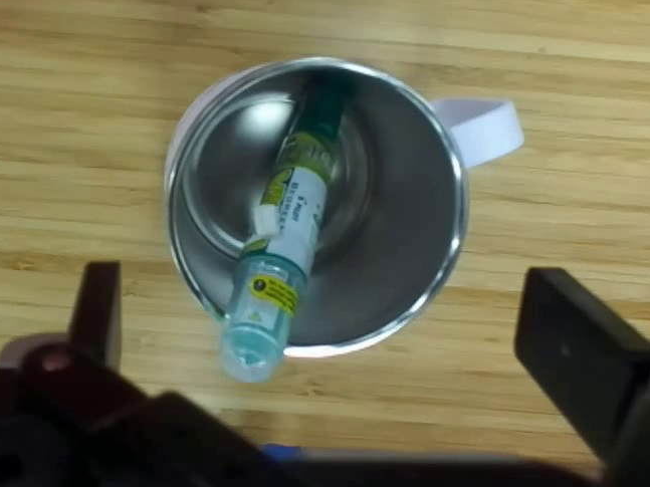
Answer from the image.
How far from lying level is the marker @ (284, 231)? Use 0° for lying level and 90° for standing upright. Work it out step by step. Ends: lower (242, 380); upper (327, 83)
Axis, upper to lower (right, down, forward): (-0.16, 0.69, -0.71)
Up: (0.19, 0.21, -0.96)
Result: 53°
